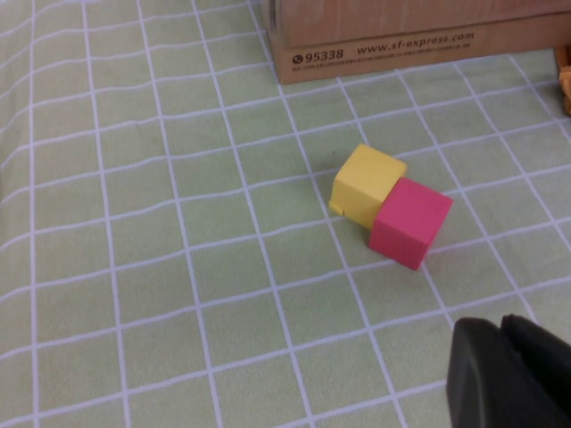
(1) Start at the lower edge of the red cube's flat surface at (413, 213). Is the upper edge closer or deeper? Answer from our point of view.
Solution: deeper
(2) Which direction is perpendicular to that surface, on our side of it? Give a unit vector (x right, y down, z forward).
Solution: (0.00, -0.53, -0.85)
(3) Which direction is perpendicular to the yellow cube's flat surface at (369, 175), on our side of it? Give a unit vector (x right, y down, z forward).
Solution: (-0.02, -0.52, -0.85)
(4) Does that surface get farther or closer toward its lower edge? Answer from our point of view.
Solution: closer
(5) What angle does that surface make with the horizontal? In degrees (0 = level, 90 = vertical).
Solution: 2 degrees
